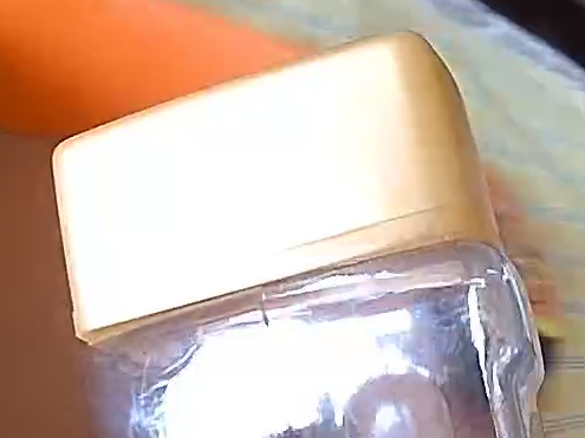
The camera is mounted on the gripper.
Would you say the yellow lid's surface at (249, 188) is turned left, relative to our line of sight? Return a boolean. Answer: True
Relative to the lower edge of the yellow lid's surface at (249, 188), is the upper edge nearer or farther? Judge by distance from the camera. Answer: Farther.
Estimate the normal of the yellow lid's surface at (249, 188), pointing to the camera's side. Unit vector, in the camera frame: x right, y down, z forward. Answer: (-0.25, -0.25, -0.93)
